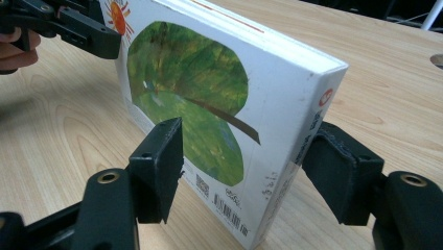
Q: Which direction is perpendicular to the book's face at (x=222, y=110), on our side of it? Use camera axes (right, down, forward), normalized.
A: x=-0.73, y=0.33, z=-0.59
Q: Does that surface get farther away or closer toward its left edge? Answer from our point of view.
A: Farther away.
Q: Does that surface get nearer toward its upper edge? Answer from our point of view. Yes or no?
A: Yes.
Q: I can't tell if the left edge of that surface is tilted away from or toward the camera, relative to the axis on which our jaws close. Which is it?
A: Away.
